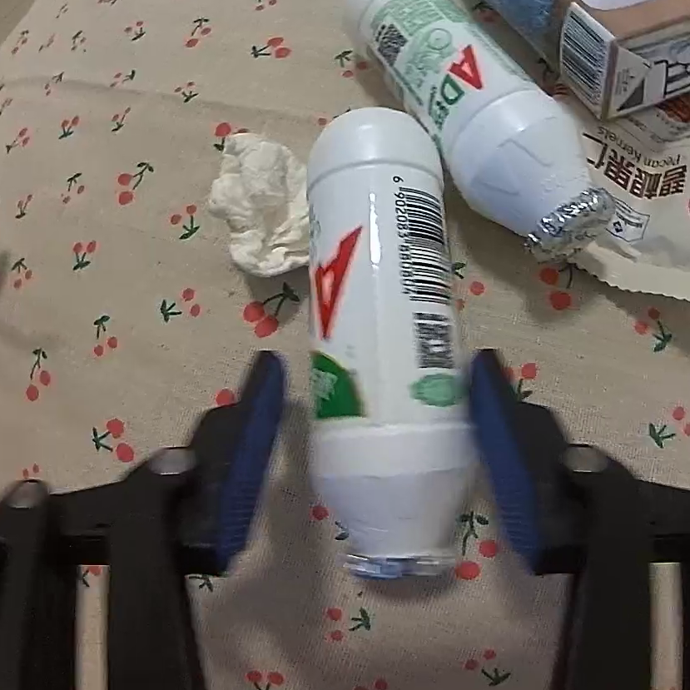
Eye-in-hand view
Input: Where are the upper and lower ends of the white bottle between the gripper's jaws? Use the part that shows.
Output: (367, 107) and (400, 577)
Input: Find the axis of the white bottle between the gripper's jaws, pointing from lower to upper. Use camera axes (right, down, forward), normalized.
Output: x=-0.05, y=-0.98, z=0.19
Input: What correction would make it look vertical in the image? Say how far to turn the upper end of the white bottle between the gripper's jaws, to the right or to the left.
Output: Turn it 4° right
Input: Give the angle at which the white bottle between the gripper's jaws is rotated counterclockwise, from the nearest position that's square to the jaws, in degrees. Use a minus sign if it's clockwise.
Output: 5
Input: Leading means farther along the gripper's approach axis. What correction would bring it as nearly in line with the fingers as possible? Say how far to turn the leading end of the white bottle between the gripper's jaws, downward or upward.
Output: Turn it 52° down
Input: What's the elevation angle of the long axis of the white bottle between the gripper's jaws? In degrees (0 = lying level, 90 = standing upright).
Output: 2°
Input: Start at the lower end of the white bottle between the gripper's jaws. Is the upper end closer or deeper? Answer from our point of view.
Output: Deeper
